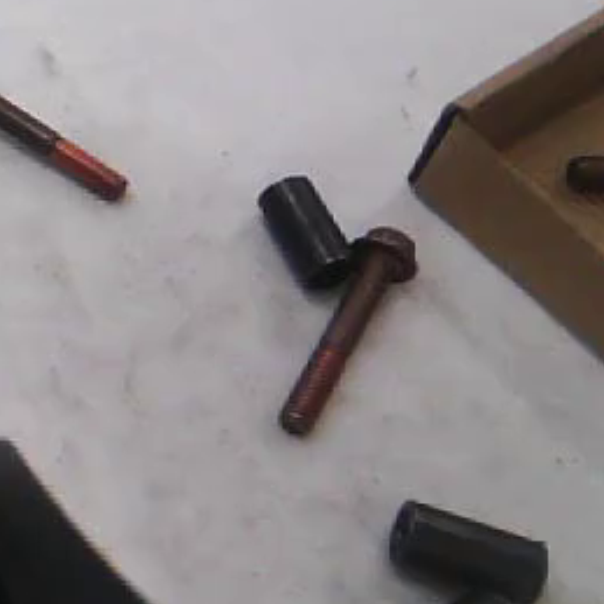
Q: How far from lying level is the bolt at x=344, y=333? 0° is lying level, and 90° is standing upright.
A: 5 degrees
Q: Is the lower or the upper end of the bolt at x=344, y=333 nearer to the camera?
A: The lower end
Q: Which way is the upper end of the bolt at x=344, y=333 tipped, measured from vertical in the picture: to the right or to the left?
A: To the right
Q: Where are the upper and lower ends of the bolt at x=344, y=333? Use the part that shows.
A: x=399, y=232 and x=290, y=433
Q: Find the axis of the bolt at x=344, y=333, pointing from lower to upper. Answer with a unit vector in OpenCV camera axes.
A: (0.41, -0.76, 0.51)
